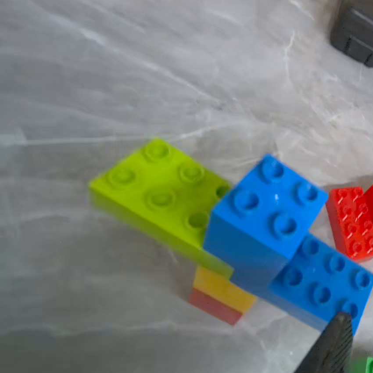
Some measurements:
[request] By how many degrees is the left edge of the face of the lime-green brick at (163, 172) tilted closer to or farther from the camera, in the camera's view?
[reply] Farther by 3°
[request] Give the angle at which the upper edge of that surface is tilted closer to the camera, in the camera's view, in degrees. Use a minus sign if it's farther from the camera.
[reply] -28
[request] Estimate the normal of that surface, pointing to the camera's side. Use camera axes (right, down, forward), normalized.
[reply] x=-0.01, y=-0.44, z=-0.90
